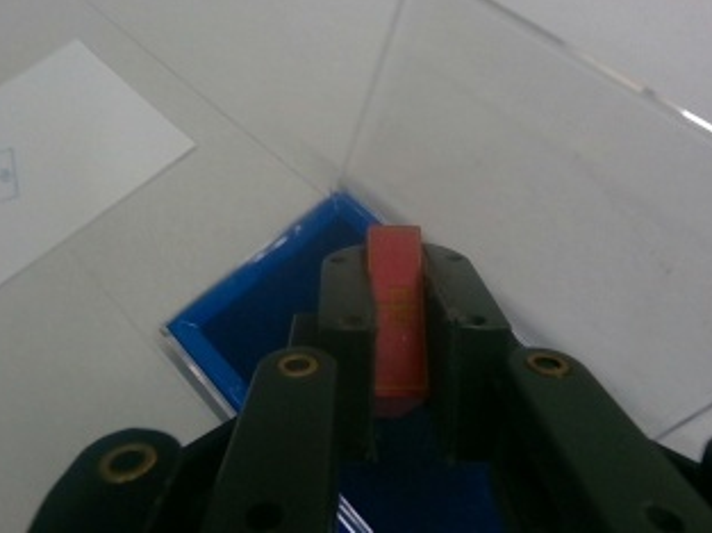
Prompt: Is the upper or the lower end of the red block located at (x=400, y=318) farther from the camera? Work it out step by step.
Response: Ends: lower (x=406, y=415); upper (x=395, y=225)
Axis, upper to lower (right, down, forward): [0.02, 0.91, -0.42]
Result: The upper end

